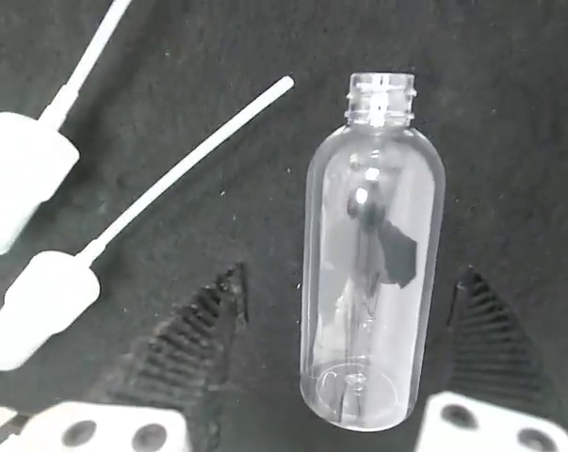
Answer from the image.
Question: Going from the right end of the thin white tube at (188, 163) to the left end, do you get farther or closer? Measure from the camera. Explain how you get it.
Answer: Ends: left (79, 256); right (289, 76)
Axis, right to left (right, down, forward): x=-0.76, y=0.64, z=0.10
Result: Farther

